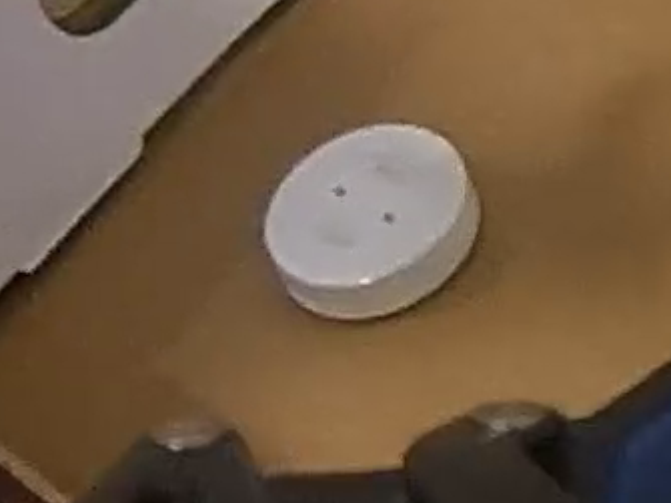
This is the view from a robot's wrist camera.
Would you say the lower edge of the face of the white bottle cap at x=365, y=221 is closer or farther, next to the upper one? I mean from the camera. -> closer
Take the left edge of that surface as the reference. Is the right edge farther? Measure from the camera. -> no
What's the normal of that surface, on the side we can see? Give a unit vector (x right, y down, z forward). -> [-0.36, -0.64, -0.68]
